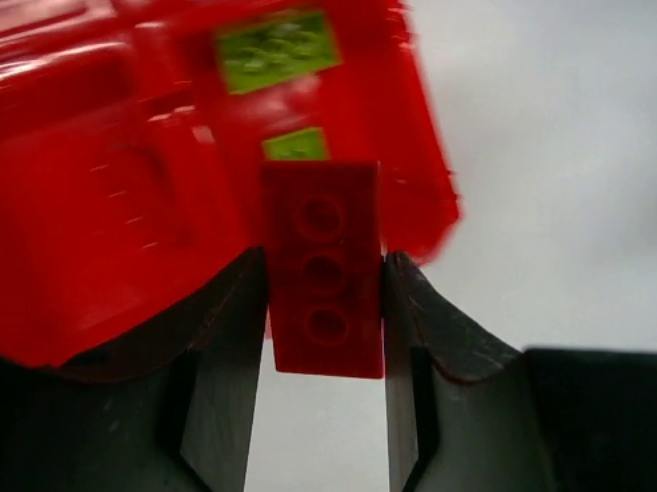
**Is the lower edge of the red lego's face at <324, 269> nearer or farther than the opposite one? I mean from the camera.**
Farther.

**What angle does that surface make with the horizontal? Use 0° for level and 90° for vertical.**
29°.

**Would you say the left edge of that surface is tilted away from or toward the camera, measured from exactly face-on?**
Away.

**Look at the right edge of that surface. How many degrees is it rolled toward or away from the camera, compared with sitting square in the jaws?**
10° toward.

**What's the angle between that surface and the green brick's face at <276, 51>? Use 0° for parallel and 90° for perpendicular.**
29°.

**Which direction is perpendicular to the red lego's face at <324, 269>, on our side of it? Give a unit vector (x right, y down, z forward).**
x=-0.20, y=0.27, z=-0.94

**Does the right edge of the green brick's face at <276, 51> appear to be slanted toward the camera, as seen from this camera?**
No.

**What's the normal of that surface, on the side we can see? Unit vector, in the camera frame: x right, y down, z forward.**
x=0.31, y=0.27, z=-0.91

